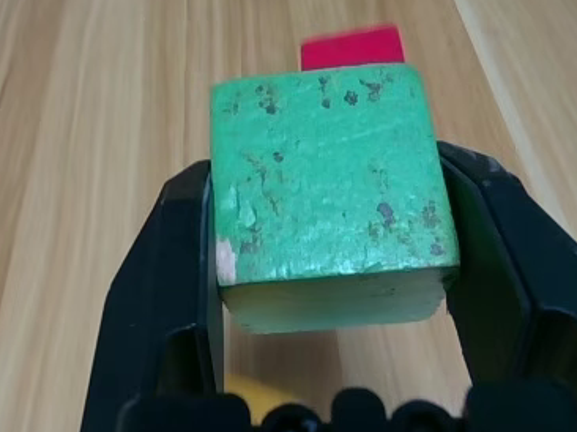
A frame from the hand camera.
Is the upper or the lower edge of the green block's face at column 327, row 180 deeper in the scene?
Upper

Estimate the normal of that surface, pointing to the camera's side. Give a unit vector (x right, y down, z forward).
x=-0.03, y=-0.39, z=-0.92

